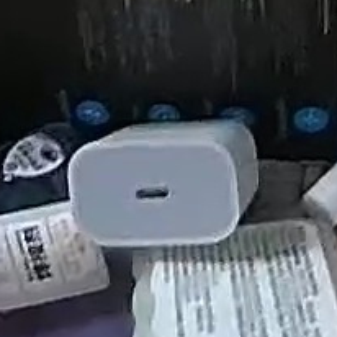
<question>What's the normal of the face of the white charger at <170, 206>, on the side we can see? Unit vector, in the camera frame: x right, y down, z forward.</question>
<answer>(-0.19, 0.14, -0.97)</answer>
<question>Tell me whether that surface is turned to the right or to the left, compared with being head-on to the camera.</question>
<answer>left</answer>
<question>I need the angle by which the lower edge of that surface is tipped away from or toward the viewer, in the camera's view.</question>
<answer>11 degrees away</answer>
